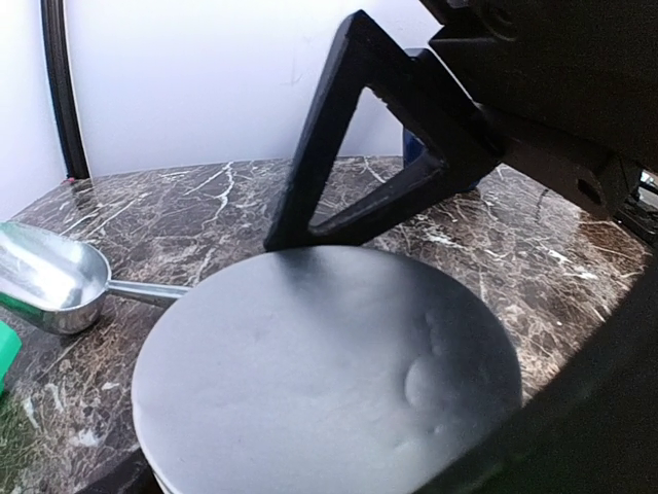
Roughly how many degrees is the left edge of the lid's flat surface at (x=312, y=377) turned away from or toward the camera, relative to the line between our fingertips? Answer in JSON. {"direction": "toward", "degrees": 1}
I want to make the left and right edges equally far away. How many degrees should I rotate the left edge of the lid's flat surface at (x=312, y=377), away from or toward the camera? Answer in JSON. {"turn": "toward", "degrees": 2}
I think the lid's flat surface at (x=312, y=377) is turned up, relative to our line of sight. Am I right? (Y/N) Y
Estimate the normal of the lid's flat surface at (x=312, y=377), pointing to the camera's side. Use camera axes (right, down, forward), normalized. [0.00, -0.86, -0.52]
